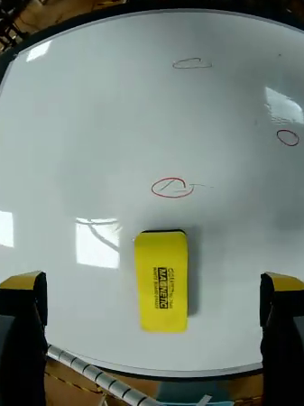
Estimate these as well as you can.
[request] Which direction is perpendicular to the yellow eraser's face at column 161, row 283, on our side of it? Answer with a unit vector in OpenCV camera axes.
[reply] x=-0.18, y=-0.02, z=-0.98
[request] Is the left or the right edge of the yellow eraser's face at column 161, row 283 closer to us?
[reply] right
